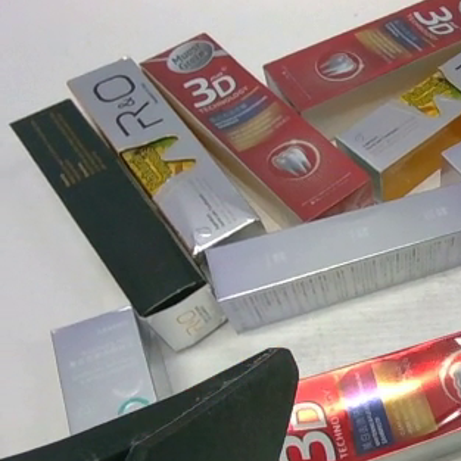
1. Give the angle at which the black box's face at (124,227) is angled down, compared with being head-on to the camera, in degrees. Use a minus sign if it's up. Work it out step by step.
Normal (right, down, forward): x=-0.27, y=-0.59, z=-0.76
Result: -40
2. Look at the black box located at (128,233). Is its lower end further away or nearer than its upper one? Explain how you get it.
Ends: lower (202,338); upper (41,110)
Axis, upper to lower (right, down, forward): x=0.47, y=0.63, z=-0.63
Result: Nearer
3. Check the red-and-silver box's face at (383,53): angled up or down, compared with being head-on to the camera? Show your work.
Normal (right, down, forward): x=-0.25, y=-0.57, z=-0.78
Result: Up
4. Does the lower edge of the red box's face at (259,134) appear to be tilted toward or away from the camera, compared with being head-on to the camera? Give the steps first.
Normal (right, down, forward): x=-0.27, y=-0.57, z=-0.77
Result: Toward
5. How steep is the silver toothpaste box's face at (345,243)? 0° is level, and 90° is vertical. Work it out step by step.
Normal (right, down, forward): x=-0.25, y=-0.55, z=-0.79
Up: x=-0.25, y=-0.58, z=-0.78
Result: 2 degrees
